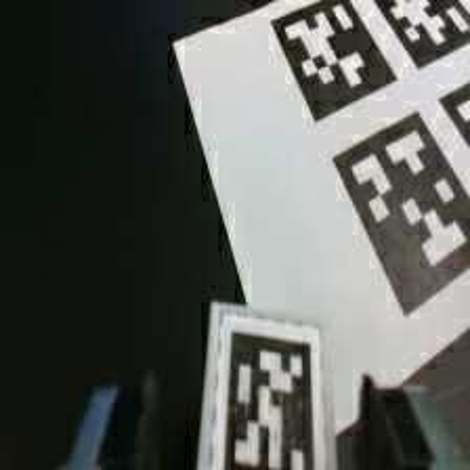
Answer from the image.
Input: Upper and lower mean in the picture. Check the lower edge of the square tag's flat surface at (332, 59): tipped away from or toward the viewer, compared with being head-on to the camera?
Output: Toward the viewer
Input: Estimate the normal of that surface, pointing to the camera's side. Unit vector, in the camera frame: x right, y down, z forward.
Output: (0.01, -0.60, -0.80)
